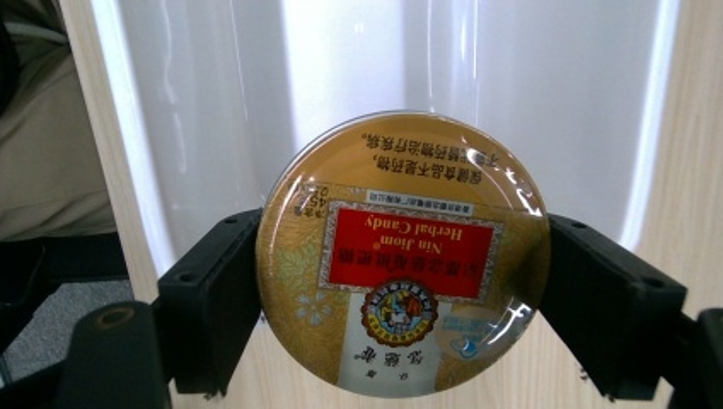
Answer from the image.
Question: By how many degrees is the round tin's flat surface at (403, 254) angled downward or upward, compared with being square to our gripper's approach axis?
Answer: upward by 7 degrees

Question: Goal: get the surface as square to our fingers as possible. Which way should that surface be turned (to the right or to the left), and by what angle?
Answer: turn it to the left by 2 degrees

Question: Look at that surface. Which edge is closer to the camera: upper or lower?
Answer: the upper edge

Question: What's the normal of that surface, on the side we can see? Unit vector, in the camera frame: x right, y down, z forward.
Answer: x=0.04, y=0.18, z=-0.98

